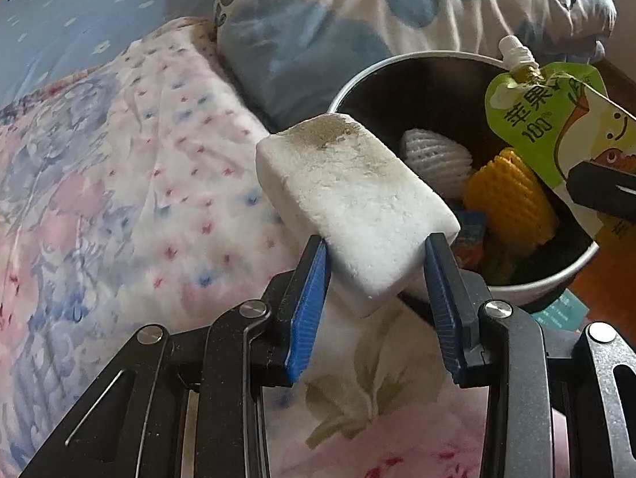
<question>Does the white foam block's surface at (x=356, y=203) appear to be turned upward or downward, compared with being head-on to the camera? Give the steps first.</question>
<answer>Normal (right, down, forward): x=0.02, y=-0.47, z=-0.88
Result: Upward.</answer>
